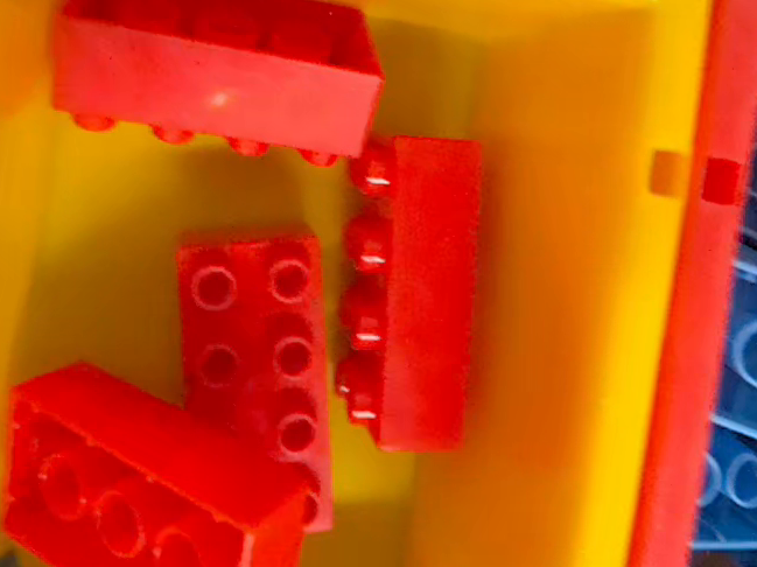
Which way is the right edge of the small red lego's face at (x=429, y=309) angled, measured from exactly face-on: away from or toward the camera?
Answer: away from the camera
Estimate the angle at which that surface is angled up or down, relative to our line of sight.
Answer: down by 12°
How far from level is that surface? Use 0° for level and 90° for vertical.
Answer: 3°
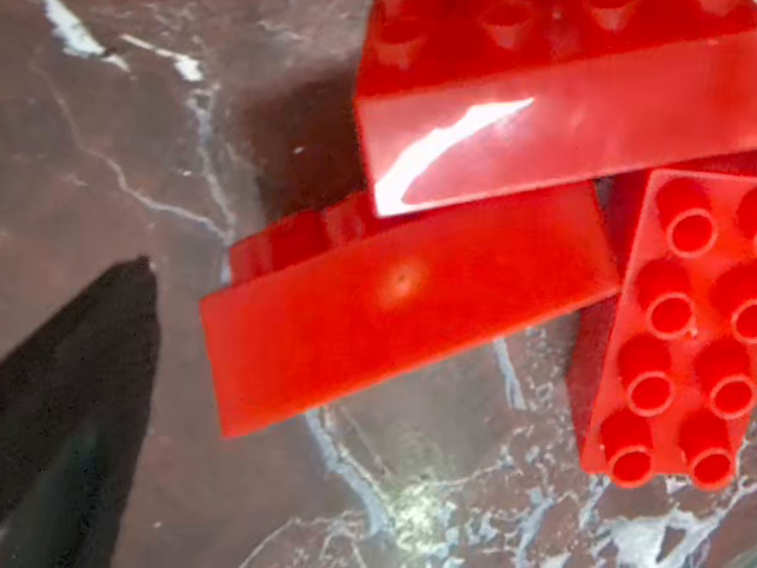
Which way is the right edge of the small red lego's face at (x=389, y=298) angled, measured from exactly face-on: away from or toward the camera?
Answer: toward the camera
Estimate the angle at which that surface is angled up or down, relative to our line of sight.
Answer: down by 21°
